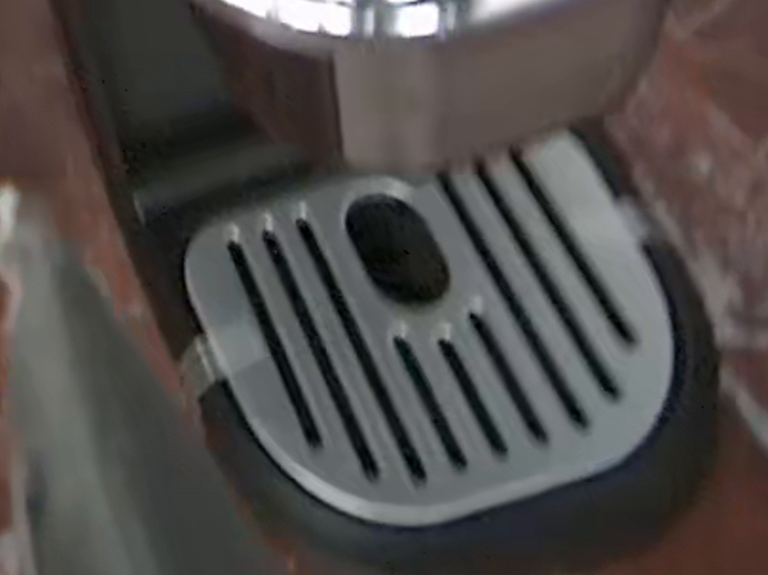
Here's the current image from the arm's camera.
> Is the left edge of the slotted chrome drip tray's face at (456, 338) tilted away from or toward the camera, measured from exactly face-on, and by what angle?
7 deg toward the camera
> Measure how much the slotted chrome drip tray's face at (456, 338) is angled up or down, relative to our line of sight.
20 deg up
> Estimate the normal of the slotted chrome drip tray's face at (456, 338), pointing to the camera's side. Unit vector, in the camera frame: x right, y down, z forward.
[0.08, -0.35, -0.93]
